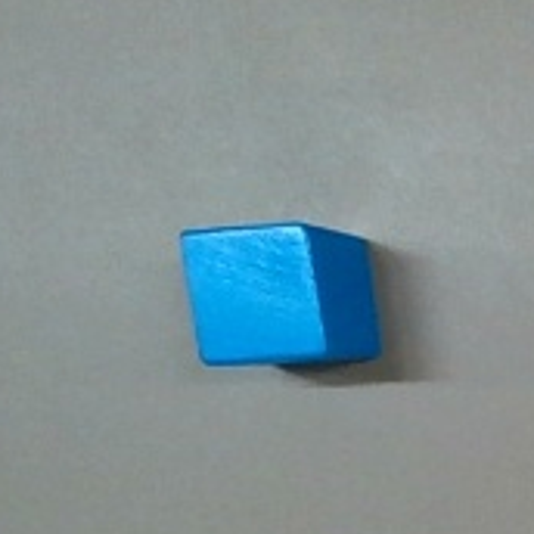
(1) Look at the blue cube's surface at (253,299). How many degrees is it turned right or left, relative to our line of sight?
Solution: Left by 25°
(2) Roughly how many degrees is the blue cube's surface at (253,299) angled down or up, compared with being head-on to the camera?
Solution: Up by 2°
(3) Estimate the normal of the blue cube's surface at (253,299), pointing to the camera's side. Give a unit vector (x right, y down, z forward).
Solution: x=-0.41, y=-0.05, z=-0.91
